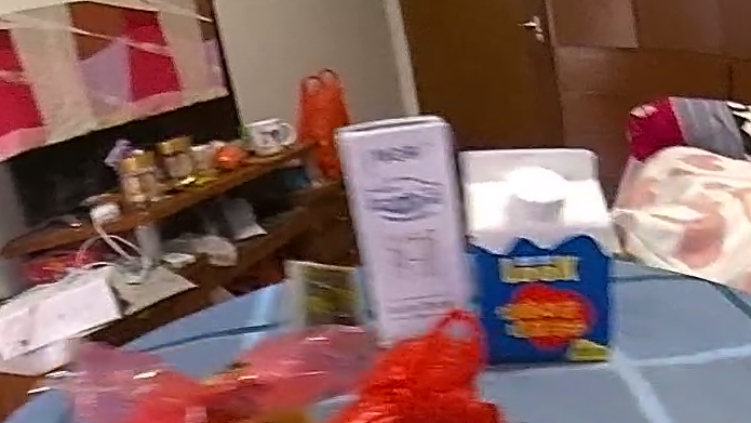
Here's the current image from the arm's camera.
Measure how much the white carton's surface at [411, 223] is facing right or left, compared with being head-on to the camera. 3° right.
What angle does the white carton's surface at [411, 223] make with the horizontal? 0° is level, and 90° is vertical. 88°.
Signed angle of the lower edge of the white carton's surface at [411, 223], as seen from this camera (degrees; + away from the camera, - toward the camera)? 15
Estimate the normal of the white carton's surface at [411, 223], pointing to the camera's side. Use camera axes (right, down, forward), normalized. [0.00, 0.24, -0.97]
